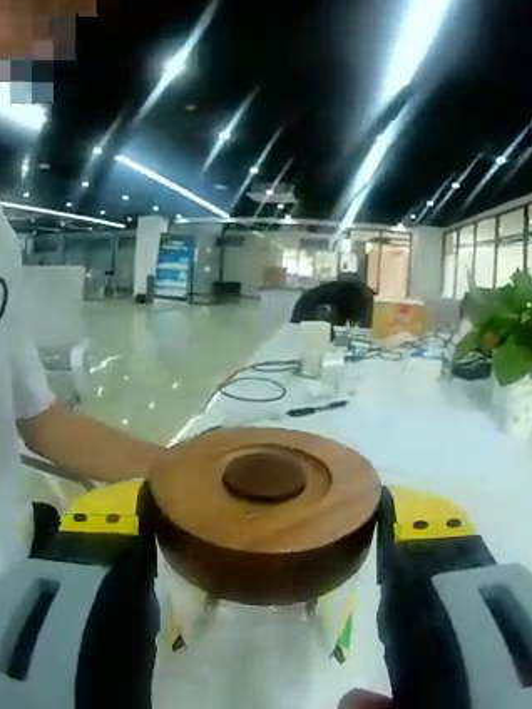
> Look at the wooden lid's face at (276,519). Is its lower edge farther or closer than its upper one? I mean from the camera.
closer
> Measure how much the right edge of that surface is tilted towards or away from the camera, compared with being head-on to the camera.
away by 5 deg
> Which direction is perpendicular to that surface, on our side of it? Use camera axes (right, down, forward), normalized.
[0.05, -0.94, -0.34]
